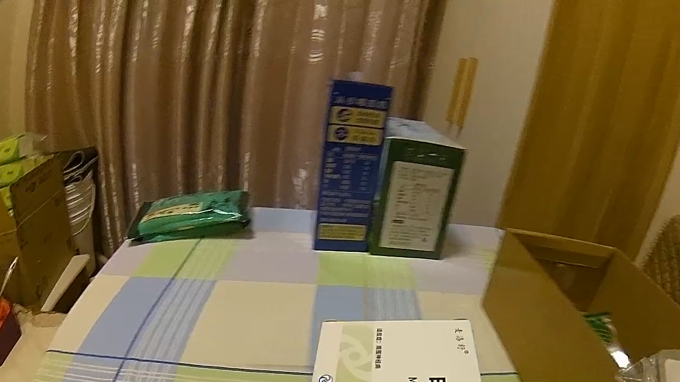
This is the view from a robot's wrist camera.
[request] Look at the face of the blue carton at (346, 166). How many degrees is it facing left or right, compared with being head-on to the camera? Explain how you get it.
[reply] Normal (right, down, forward): (0.08, 0.31, -0.95)
Result: 5° right
